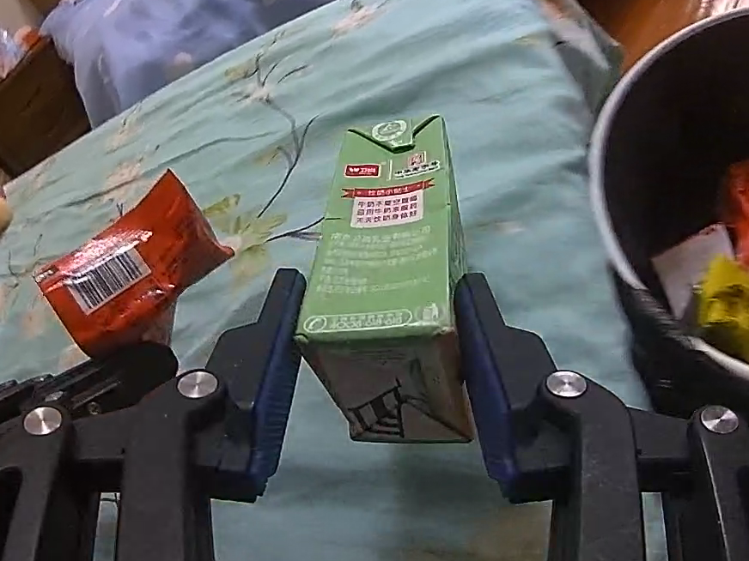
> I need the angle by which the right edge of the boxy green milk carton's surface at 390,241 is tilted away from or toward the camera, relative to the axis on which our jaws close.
Toward the camera by 11 deg.
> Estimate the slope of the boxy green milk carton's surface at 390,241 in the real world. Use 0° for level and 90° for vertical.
19 deg.
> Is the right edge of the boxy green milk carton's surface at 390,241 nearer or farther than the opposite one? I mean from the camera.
Nearer.
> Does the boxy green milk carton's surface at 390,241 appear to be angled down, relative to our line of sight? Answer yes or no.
No.
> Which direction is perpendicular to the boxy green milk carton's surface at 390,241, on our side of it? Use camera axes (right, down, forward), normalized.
x=-0.19, y=-0.67, z=-0.72
